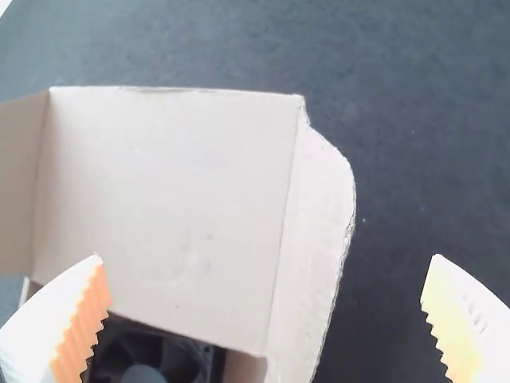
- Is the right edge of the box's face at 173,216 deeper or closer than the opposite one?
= Closer.
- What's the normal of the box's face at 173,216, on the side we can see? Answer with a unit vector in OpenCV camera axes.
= (-0.28, -0.03, -0.96)
